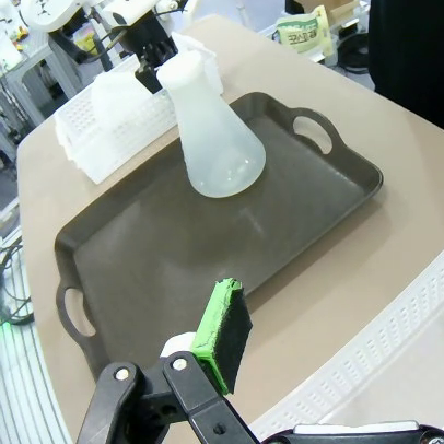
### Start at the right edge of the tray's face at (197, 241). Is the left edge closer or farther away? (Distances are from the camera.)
Farther away

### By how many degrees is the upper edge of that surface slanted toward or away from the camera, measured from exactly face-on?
36 degrees away

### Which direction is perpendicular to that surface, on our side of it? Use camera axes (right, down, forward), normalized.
(-0.39, -0.56, -0.73)

